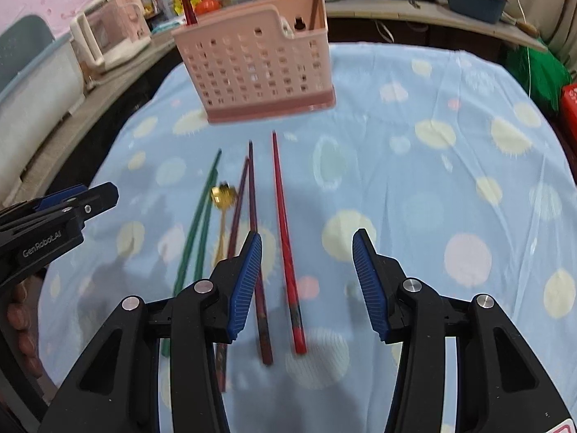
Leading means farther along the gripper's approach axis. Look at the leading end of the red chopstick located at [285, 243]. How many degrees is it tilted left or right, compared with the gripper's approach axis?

Left by 11°

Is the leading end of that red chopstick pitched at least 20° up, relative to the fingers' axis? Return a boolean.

True

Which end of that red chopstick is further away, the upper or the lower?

Upper

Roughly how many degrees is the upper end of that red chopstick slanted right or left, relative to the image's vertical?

Left by 7°

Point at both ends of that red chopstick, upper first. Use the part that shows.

[273, 131] and [301, 354]

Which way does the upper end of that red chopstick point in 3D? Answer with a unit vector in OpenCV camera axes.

[-0.11, -0.84, 0.53]

